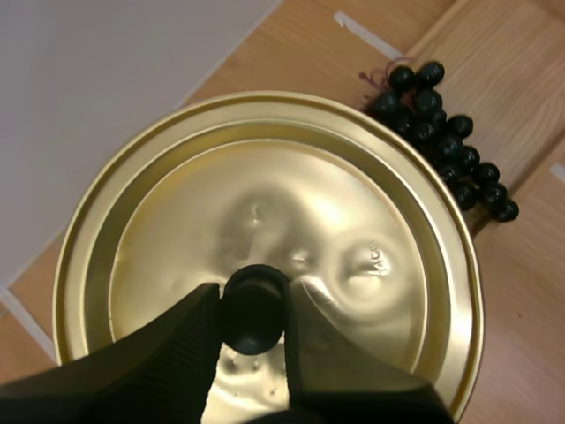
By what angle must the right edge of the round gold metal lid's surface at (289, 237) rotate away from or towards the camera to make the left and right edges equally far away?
turn it 6 deg away from the camera

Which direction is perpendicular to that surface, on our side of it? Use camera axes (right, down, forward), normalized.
x=-0.13, y=-0.06, z=-0.99

